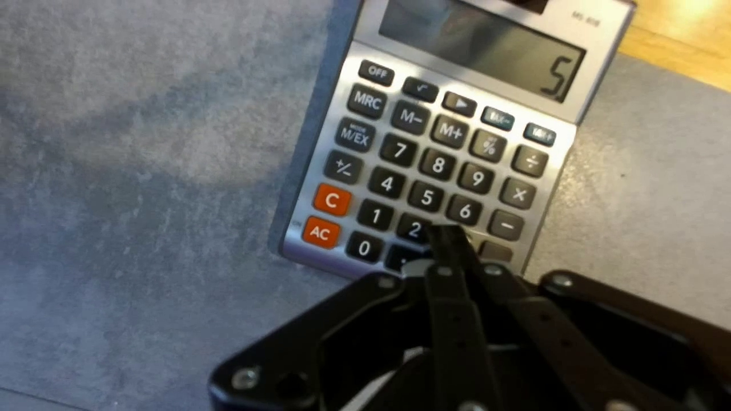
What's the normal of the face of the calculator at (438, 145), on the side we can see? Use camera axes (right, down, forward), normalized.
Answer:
x=0.06, y=0.06, z=-1.00
